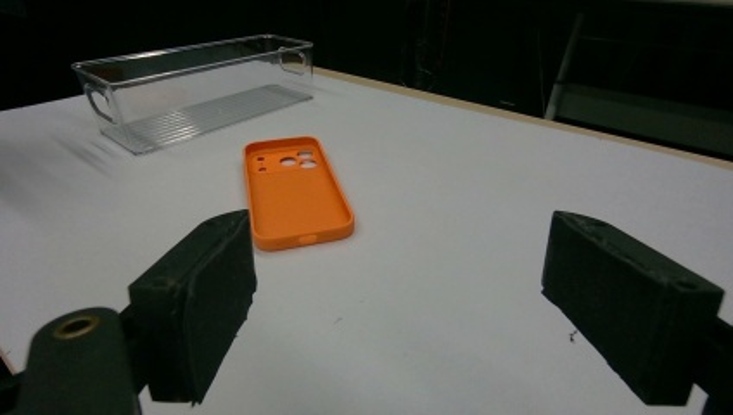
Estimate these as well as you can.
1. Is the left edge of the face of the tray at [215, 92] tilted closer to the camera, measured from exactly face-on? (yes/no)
Yes
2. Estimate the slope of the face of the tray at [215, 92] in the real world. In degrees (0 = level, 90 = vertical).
88 degrees
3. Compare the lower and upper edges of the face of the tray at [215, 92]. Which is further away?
The lower edge
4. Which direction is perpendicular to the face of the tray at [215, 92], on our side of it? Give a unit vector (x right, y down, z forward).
x=0.77, y=0.40, z=-0.50
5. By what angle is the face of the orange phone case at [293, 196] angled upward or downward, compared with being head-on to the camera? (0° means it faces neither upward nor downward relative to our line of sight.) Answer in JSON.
{"direction": "up", "degrees": 57}
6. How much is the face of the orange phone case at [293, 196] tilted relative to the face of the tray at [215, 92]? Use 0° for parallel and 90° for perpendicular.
88 degrees
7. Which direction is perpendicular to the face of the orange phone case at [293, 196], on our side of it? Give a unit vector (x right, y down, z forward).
x=0.02, y=-0.82, z=-0.57
